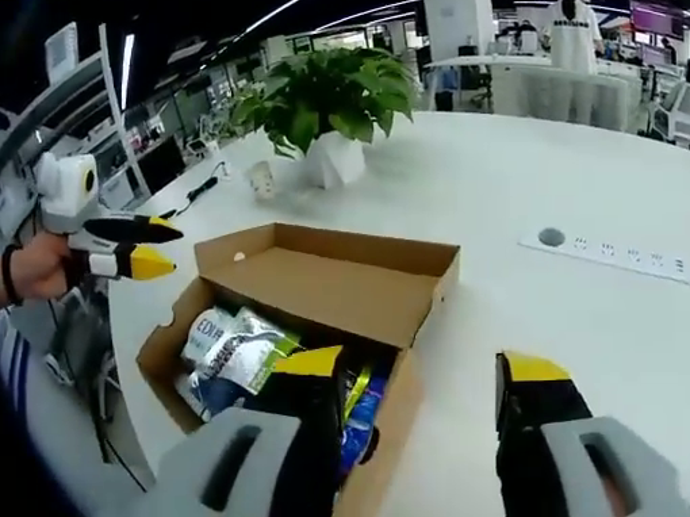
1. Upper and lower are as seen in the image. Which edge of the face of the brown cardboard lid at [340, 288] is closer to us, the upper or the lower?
lower
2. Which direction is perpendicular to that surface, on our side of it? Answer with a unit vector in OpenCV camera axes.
x=-0.03, y=-0.96, z=-0.29
